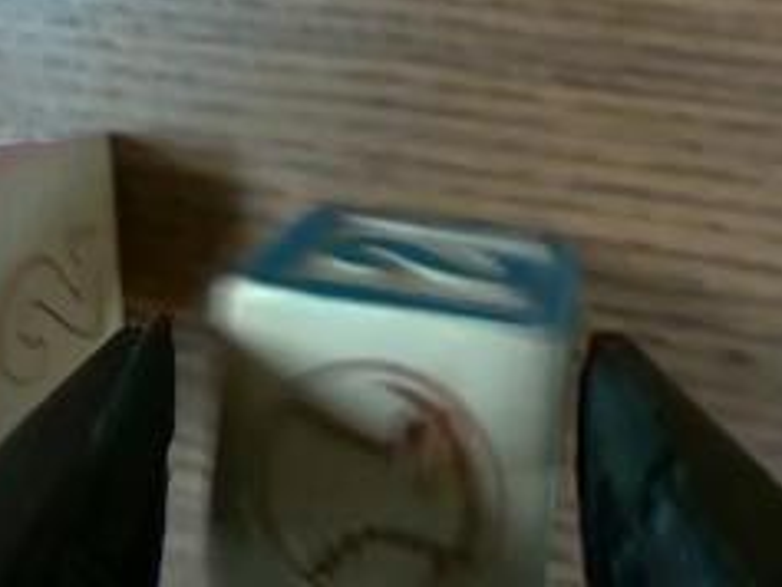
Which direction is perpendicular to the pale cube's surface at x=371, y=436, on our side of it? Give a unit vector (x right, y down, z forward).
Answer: (-0.07, 0.21, -0.98)
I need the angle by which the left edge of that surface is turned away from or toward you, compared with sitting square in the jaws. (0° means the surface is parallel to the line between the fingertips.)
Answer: 4 degrees away from me.
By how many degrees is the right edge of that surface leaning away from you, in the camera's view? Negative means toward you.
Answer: -5
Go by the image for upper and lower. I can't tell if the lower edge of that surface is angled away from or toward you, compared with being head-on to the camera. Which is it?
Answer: Away from me.
